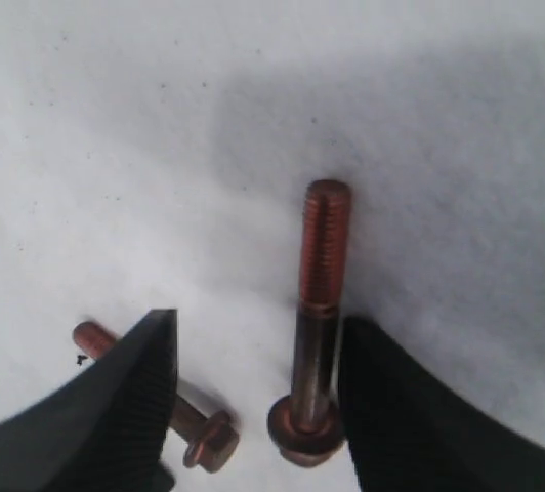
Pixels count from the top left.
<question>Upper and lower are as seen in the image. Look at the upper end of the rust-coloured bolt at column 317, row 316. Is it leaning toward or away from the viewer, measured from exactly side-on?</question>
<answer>Toward.</answer>
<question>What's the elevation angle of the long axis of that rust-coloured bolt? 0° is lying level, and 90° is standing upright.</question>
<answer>3°.</answer>
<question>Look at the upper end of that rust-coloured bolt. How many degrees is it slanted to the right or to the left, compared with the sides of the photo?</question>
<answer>6° right.</answer>
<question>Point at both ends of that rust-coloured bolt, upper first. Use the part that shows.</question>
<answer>column 331, row 180 and column 302, row 466</answer>
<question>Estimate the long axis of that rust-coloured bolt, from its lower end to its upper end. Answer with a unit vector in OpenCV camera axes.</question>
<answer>[0.04, -0.87, -0.49]</answer>
